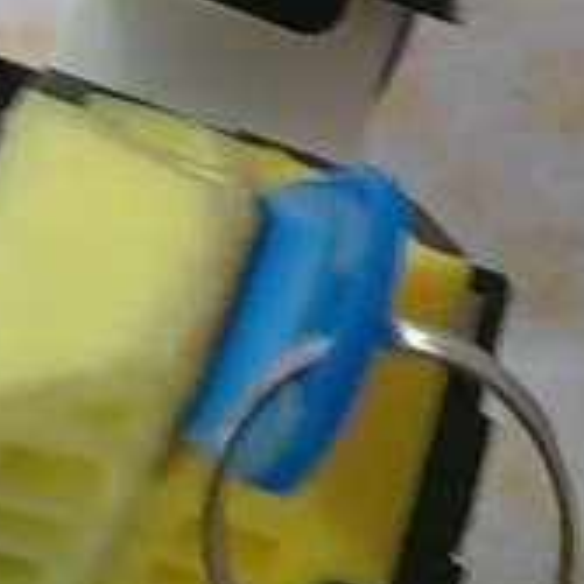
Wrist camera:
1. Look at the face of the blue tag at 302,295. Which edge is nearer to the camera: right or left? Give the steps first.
Normal (right, down, forward): x=-0.92, y=-0.33, z=-0.22
Result: the right edge
